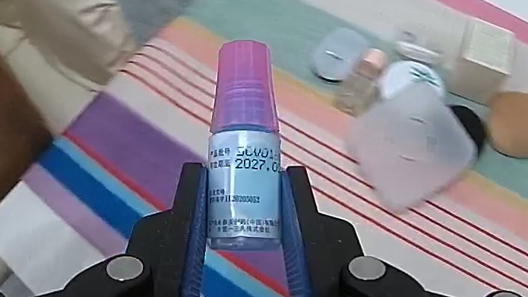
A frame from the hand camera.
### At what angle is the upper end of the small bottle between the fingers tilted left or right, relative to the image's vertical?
right by 1 degree

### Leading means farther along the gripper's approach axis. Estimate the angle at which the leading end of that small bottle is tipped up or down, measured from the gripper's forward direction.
up by 41 degrees

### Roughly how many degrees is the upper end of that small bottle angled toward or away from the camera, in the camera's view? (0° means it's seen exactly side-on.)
away by 25 degrees

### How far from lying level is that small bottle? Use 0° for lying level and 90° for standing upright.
3 degrees

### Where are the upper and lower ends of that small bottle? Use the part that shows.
(243, 40) and (240, 250)

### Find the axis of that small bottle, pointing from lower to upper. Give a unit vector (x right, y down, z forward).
[-0.01, -0.92, 0.40]

